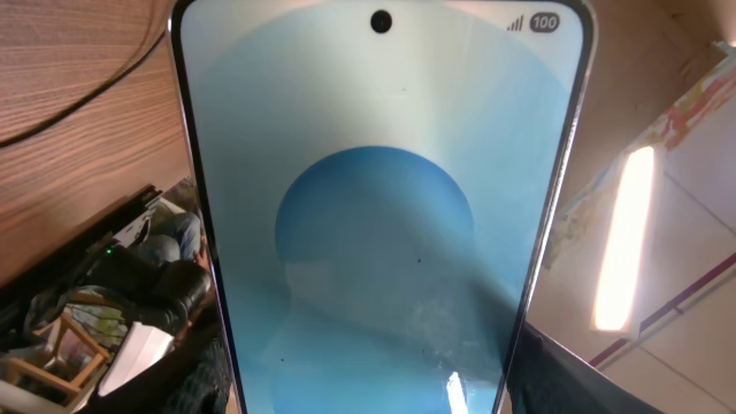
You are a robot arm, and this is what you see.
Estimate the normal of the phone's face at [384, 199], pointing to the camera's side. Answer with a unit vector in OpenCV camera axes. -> x=0.00, y=0.35, z=-0.94
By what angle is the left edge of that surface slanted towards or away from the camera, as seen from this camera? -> 3 degrees towards.
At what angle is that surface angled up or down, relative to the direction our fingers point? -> 5 degrees up.
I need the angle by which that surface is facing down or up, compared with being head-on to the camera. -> 19 degrees down.
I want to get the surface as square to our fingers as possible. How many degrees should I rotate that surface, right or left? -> 0 degrees.
